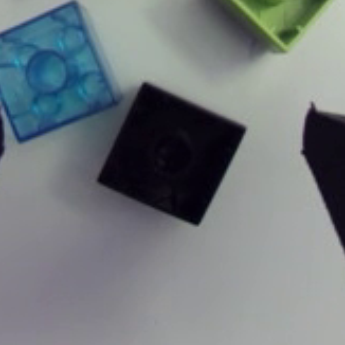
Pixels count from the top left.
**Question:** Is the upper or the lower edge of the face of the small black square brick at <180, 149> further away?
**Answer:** the lower edge

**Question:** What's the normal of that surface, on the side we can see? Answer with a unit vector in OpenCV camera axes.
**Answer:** [0.00, 0.21, -0.98]

